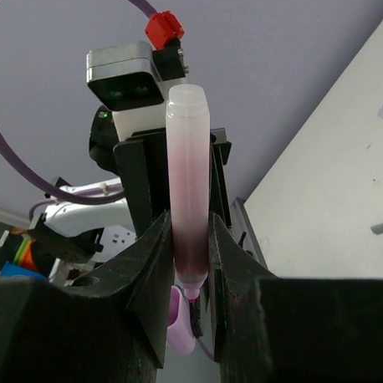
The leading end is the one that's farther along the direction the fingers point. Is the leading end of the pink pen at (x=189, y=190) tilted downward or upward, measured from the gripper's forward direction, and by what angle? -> Up by 67°
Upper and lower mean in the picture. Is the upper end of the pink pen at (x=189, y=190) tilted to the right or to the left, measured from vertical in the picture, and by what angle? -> Left by 1°
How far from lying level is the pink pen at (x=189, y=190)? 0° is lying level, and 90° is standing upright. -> 30°
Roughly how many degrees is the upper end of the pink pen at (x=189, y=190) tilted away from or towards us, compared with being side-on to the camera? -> Towards by 32°
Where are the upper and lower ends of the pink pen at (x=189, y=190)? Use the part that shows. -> (x=187, y=84) and (x=191, y=299)
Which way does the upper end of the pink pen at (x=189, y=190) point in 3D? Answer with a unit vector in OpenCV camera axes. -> (-0.01, -0.87, -0.49)
